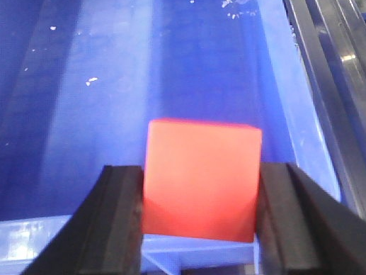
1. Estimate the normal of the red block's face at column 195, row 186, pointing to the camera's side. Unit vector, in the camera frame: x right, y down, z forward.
x=-0.12, y=0.16, z=-0.98
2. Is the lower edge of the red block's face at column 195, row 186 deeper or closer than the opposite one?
deeper
